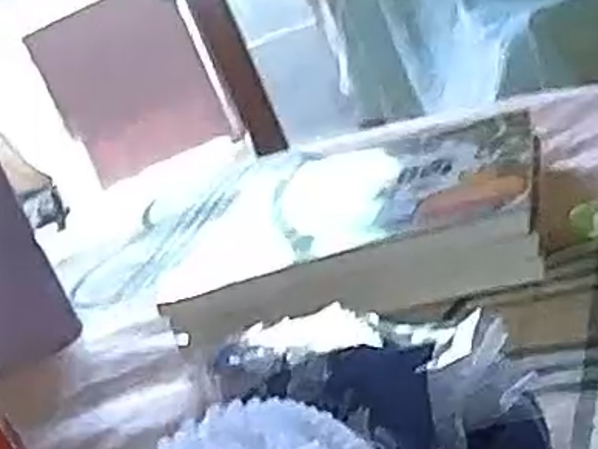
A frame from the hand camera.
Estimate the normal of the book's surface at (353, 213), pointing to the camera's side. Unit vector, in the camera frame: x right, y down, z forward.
x=-0.34, y=-0.90, z=-0.27
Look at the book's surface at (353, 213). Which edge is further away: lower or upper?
Upper
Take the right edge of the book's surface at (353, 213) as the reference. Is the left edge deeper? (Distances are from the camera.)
Yes
